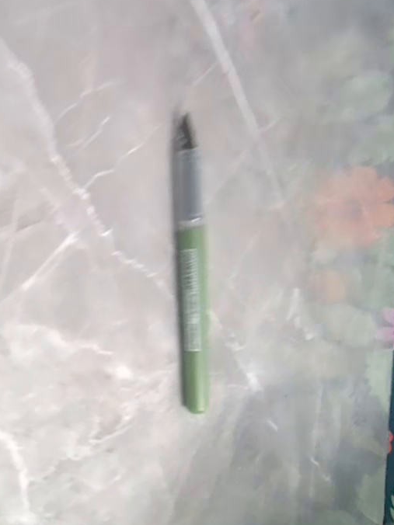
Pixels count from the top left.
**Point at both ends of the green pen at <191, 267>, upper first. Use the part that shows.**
<185, 114> and <196, 413>

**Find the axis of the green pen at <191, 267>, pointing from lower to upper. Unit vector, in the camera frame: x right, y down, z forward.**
(-0.05, -0.99, -0.12)

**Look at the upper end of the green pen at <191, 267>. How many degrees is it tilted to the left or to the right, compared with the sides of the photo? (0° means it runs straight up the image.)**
2° left.

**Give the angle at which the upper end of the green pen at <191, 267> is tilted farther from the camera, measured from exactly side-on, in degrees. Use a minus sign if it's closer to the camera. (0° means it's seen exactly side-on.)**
-8

